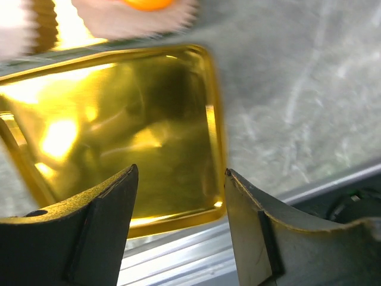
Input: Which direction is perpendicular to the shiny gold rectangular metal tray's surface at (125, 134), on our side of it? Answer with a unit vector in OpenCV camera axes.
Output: x=0.12, y=0.45, z=-0.88
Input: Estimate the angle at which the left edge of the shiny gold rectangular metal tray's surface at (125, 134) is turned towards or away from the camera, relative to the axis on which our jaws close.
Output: 7° towards the camera.
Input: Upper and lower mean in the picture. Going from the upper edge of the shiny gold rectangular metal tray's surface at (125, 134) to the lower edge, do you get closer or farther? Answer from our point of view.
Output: Farther.
